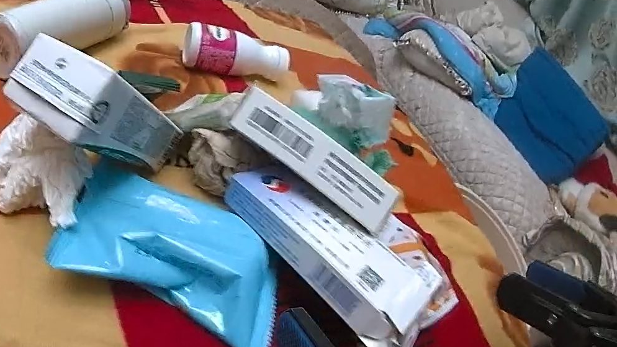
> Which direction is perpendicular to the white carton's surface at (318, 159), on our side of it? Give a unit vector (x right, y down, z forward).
x=0.08, y=-0.07, z=-0.99
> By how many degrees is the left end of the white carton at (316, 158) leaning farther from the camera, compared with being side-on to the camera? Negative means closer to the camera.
-1
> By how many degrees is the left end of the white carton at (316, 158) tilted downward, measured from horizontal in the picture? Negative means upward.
-38
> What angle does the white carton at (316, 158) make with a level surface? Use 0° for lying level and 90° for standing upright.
6 degrees.
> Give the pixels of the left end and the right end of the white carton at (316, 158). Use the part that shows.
(240, 102) and (388, 219)
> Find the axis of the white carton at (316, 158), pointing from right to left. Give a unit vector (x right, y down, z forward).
x=-0.80, y=-0.60, z=-0.02
